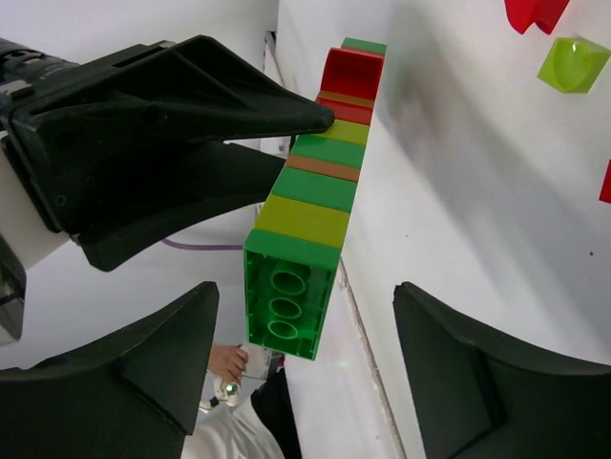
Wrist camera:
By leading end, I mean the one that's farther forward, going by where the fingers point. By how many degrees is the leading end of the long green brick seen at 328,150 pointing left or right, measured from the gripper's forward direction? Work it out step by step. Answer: Ends: left 292,142; right 363,157
Axis, right to left (right, down, forward): (-0.95, -0.24, 0.18)
Fingers: (0.00, -0.75, 0.67)
Result: Left by 73 deg
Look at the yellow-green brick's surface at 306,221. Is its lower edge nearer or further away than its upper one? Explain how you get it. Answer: Normal (right, down, forward): (0.06, -0.70, -0.71)
Result: Nearer
